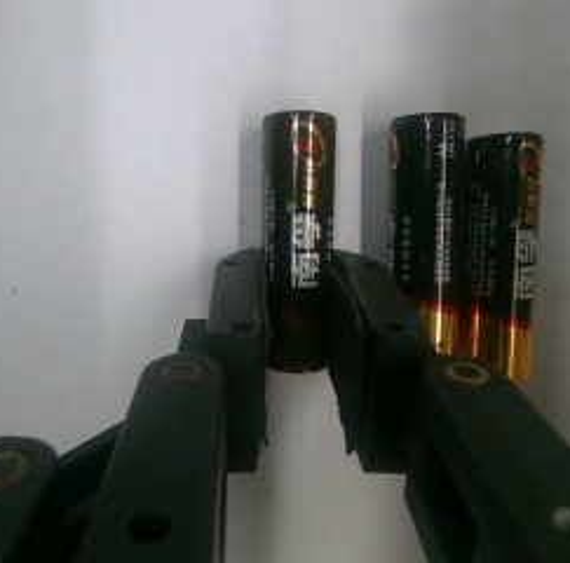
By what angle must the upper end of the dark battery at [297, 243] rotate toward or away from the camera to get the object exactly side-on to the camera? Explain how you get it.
Ends: upper [298, 111]; lower [296, 371]
Axis, lower to upper (right, down, forward): (0.00, -0.98, -0.19)
Result: turn it away from the camera by 7 degrees
